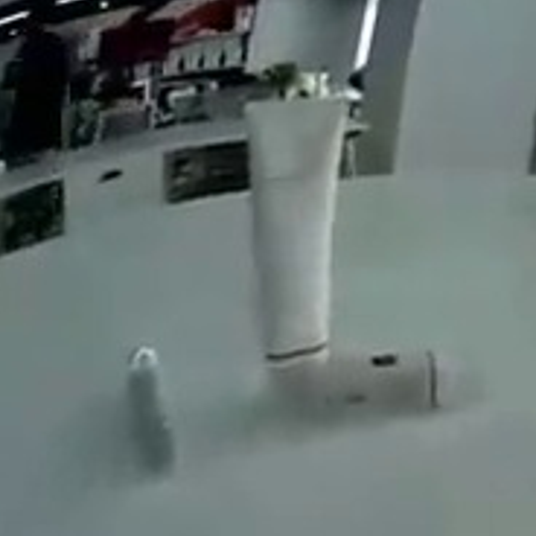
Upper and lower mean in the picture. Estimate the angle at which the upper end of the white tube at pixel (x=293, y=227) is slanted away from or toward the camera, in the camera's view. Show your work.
Ends: upper (x=301, y=98); lower (x=296, y=358)
Axis, lower to upper (right, down, forward): [-0.08, -0.96, -0.27]
Result: toward the camera by 13°

